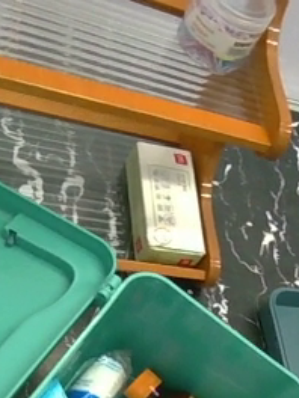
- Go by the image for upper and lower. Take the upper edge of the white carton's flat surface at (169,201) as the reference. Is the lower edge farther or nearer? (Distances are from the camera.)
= Nearer.
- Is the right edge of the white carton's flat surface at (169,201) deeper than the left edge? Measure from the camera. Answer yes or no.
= Yes.
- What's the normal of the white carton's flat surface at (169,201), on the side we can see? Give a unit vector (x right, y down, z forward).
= [0.32, -0.54, -0.78]
